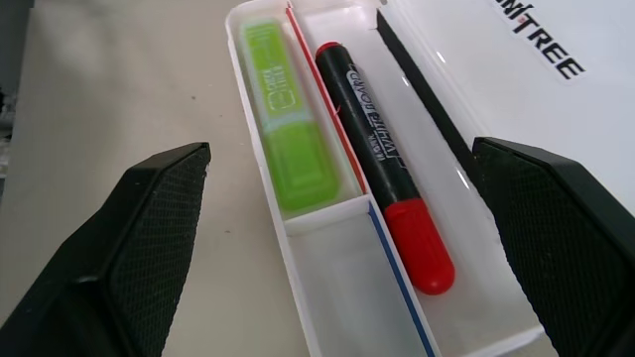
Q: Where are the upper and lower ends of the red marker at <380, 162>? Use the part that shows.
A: <325, 44> and <442, 293>
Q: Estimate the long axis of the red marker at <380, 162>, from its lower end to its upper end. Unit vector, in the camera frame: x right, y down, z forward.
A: (-0.31, -0.85, 0.42)
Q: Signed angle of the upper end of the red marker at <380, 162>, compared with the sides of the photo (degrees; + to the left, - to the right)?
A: 25
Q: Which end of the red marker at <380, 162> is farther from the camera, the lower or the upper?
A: Upper
